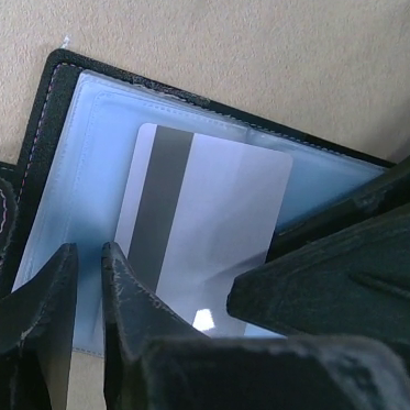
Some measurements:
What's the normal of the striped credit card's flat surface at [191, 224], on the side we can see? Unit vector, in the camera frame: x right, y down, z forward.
(0.29, 0.19, -0.94)
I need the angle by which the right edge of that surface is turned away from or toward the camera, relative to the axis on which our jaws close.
Away by 4°.
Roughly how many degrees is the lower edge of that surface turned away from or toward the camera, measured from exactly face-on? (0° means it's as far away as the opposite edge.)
Away by 14°.
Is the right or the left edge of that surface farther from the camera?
Right.
